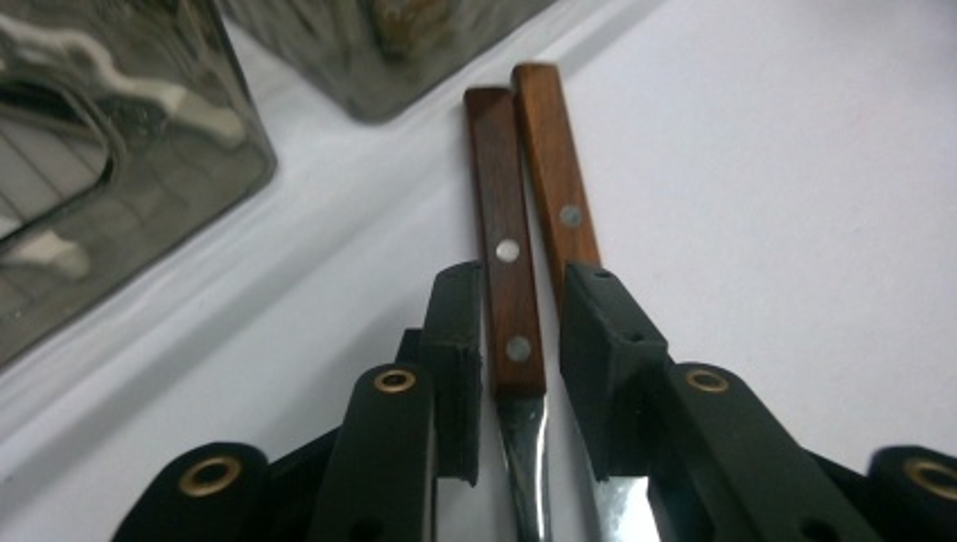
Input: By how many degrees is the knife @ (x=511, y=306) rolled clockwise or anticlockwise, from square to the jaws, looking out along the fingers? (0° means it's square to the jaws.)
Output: 6° anticlockwise
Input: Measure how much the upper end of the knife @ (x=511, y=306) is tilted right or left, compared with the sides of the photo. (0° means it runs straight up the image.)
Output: 6° left
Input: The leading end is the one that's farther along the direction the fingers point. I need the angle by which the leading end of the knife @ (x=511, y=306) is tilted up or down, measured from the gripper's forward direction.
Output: 51° up
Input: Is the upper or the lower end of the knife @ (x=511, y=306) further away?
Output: upper
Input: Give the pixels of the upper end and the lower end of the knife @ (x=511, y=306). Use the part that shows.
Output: (x=488, y=86) and (x=536, y=541)
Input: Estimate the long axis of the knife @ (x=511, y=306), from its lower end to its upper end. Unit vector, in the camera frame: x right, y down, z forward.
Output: [-0.08, -0.93, 0.37]
